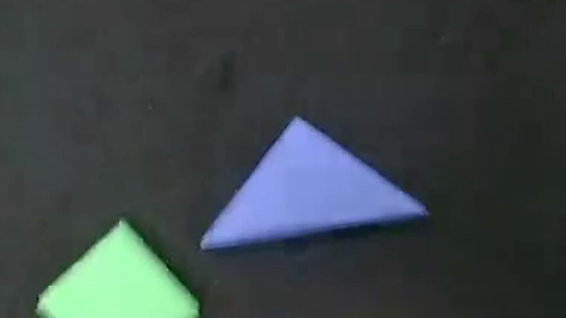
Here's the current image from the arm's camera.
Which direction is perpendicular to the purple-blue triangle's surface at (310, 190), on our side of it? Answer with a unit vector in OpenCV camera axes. x=0.09, y=-0.25, z=-0.96
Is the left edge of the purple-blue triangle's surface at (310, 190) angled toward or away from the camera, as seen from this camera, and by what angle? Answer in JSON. {"direction": "toward", "degrees": 8}
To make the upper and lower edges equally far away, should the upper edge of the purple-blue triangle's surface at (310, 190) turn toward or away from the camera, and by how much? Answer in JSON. {"turn": "toward", "degrees": 12}
